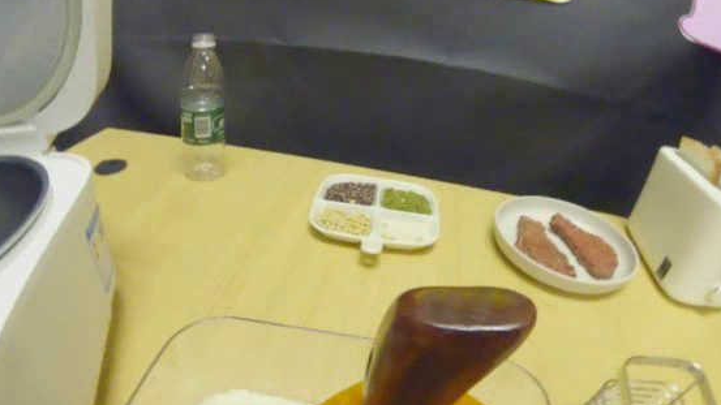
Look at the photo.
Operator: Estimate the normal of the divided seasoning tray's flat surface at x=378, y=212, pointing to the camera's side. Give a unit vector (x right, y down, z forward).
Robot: [0.12, -0.86, -0.50]
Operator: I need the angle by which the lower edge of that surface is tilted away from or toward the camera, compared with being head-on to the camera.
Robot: 58 deg toward the camera
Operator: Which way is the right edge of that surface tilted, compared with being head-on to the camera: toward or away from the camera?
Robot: away from the camera
